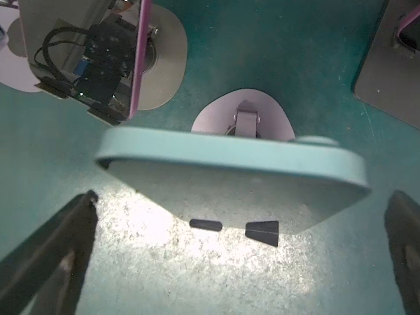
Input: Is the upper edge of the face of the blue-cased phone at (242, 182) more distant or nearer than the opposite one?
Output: nearer
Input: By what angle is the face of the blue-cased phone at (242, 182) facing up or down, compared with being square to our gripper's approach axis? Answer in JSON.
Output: {"direction": "down", "degrees": 28}
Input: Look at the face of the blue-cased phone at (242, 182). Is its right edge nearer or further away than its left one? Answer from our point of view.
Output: nearer
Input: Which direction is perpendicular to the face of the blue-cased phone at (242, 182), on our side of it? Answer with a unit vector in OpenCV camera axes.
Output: x=-0.13, y=0.96, z=-0.25
